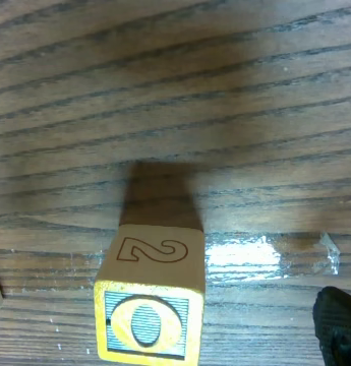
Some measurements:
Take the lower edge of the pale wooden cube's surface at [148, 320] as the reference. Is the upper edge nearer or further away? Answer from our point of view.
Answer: nearer
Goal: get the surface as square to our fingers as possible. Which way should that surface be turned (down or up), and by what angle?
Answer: turn it down by 5 deg
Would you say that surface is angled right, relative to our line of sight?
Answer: no
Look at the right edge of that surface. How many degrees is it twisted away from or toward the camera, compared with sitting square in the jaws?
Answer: toward by 8 deg
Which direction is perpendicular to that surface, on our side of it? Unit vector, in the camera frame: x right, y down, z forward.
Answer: (-0.09, 0.33, -0.94)
